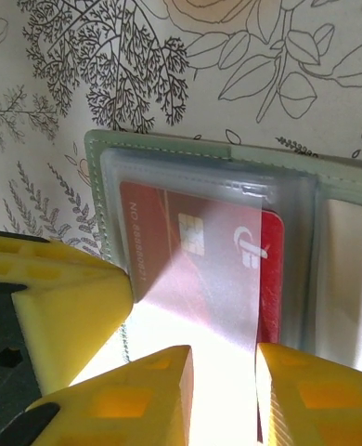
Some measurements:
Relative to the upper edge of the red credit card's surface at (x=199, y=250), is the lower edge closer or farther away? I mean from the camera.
farther away
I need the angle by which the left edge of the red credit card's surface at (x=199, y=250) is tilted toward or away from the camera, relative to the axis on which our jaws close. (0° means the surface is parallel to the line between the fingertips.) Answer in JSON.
{"direction": "away", "degrees": 37}
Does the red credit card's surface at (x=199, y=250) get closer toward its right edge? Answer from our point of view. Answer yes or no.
yes
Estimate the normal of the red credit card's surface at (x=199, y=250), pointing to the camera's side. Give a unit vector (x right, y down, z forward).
x=-0.67, y=0.33, z=-0.67
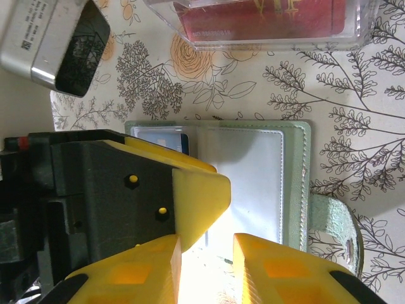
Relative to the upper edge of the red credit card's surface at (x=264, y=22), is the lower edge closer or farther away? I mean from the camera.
farther away
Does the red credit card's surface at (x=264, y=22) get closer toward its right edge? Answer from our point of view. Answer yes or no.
yes
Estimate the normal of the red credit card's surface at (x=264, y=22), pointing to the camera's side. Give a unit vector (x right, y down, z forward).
x=-0.46, y=0.83, z=-0.31
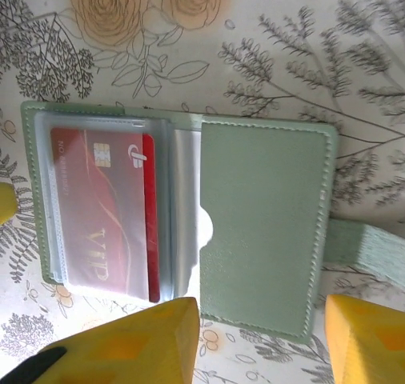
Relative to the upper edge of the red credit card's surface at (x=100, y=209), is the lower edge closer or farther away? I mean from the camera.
farther away
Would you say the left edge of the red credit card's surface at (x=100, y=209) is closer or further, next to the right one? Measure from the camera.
further
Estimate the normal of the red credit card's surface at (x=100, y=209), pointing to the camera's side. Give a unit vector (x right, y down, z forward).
x=-0.36, y=0.25, z=-0.90
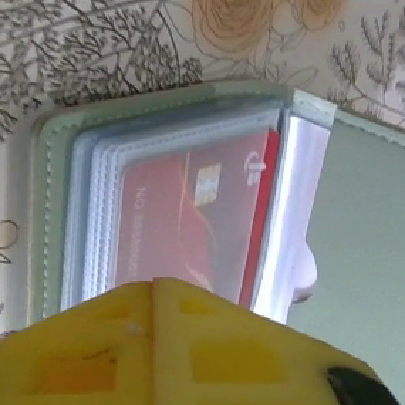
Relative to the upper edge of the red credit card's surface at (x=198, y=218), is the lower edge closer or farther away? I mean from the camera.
farther away
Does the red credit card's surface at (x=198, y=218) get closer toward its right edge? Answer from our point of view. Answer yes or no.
no
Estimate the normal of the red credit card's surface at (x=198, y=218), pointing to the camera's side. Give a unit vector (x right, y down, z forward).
x=0.64, y=0.41, z=-0.65
